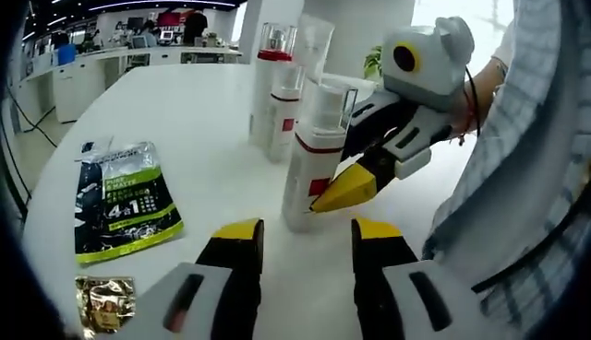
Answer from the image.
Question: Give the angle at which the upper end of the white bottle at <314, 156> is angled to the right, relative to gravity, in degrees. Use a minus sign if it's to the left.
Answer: 3

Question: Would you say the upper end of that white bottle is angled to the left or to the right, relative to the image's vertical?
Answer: Right

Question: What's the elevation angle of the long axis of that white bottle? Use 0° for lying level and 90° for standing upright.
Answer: 87°

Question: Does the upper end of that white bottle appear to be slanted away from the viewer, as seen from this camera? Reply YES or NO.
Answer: NO

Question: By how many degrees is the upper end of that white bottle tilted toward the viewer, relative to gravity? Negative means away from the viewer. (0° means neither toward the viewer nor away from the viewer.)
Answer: -2

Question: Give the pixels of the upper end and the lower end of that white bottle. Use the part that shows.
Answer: <337, 82> and <289, 229>

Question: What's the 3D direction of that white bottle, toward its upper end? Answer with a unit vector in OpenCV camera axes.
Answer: (0.23, -0.80, -0.55)

